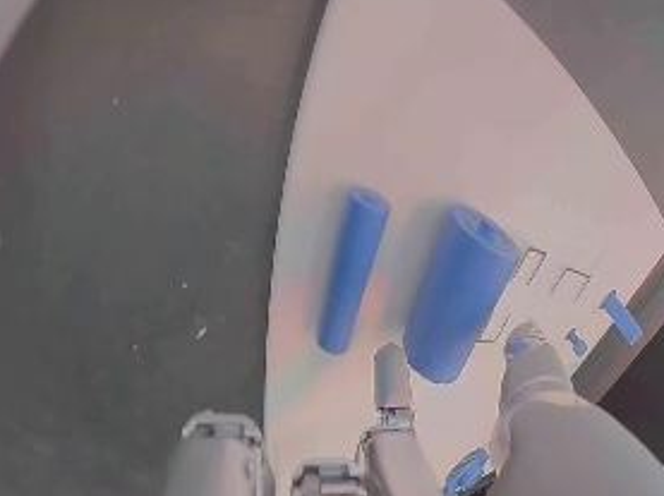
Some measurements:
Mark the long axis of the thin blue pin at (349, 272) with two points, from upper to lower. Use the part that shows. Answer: (374, 192) and (328, 353)
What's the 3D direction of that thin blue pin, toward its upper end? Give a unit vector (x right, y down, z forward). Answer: [0.26, -0.87, -0.42]
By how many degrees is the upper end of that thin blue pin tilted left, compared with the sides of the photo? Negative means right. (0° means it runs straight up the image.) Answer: -16
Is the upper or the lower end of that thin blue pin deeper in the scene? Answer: the lower end
